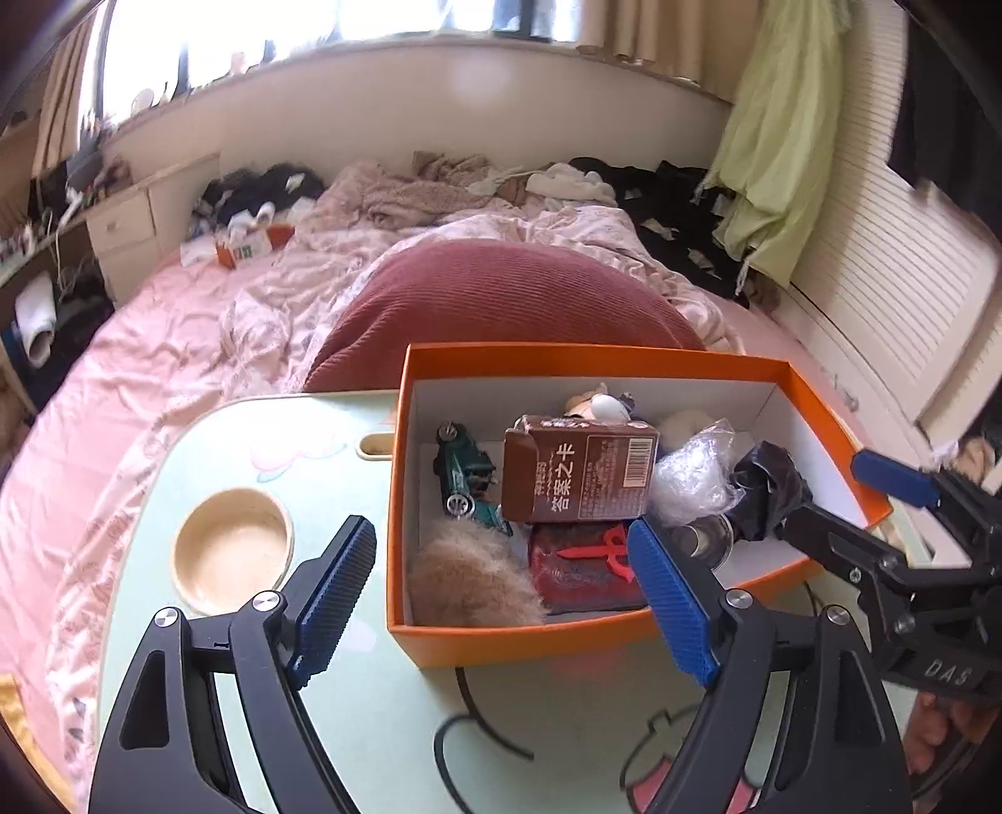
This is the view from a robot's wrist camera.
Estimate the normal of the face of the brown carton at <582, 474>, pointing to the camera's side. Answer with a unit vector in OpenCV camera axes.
(0.04, 0.11, -0.99)
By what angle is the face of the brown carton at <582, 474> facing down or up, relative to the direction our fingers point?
7° up.
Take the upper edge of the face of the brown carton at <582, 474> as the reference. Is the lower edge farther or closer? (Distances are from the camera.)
Farther.
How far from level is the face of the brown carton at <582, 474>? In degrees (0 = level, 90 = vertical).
55°.
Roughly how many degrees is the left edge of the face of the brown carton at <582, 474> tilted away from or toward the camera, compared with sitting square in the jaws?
1° toward.
